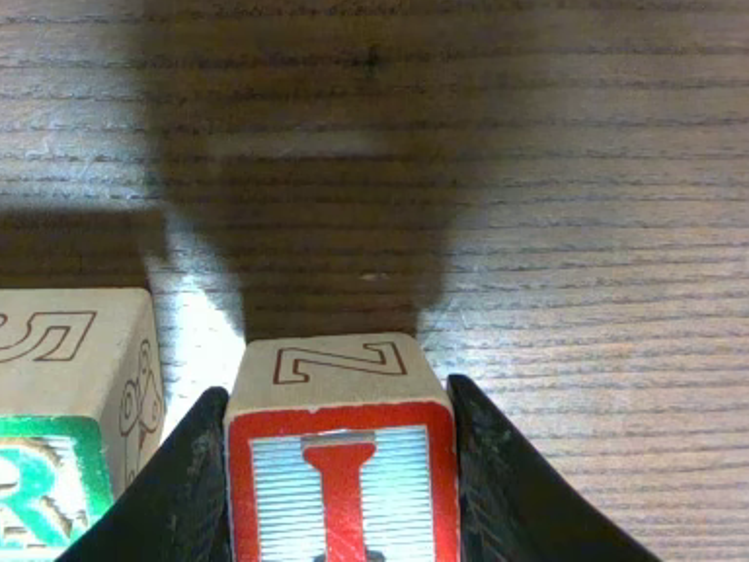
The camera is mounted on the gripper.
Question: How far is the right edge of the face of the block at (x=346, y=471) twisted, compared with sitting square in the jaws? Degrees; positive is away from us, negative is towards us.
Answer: 2

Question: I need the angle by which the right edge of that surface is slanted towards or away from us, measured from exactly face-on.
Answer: Away by 4 degrees.

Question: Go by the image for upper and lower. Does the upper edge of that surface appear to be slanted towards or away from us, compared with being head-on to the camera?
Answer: Towards.

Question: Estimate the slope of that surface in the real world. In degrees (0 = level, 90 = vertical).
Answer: 16 degrees.

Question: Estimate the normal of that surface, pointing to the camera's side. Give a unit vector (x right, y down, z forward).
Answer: [0.11, 0.23, -0.97]

